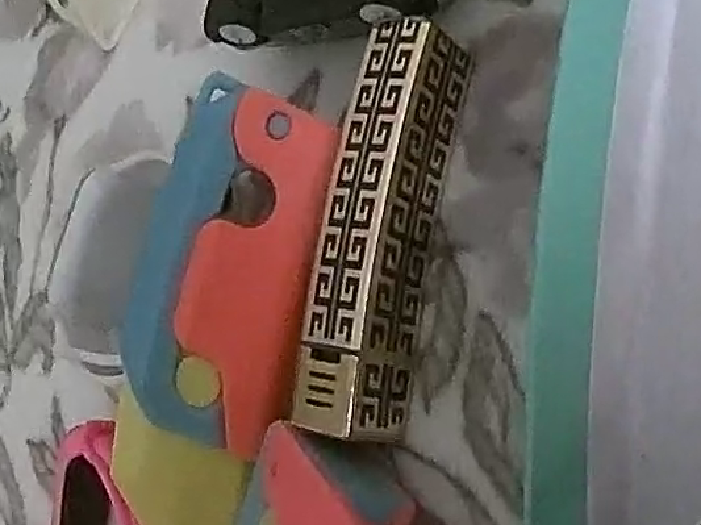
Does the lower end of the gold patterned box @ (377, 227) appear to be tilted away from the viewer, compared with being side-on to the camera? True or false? false
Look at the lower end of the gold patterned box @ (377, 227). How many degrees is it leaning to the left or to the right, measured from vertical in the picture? 12° to the left
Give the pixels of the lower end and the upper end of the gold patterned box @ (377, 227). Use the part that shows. (343, 439) and (435, 20)
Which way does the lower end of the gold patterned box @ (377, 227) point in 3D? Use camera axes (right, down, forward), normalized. x=-0.22, y=0.97, z=-0.10
